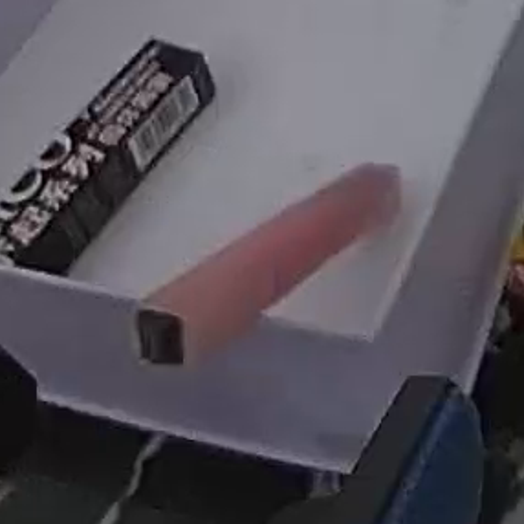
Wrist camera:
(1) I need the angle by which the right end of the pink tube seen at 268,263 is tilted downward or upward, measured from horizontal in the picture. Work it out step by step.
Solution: Ends: right 398,171; left 140,356
Result: 36 degrees up
